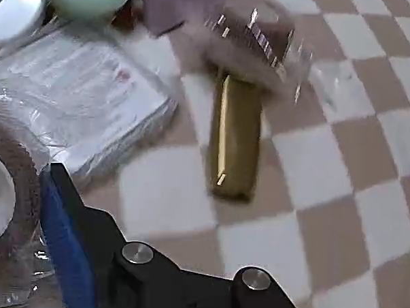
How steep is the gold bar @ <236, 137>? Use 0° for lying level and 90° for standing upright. 1 deg.
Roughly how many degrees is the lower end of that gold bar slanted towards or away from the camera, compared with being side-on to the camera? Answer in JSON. {"direction": "towards", "degrees": 35}
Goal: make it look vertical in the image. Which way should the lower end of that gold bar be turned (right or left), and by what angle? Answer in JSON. {"turn": "right", "degrees": 6}
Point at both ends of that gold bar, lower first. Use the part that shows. <227, 201> and <241, 73>
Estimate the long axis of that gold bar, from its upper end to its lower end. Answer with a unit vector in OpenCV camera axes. [-0.14, 0.84, -0.52]
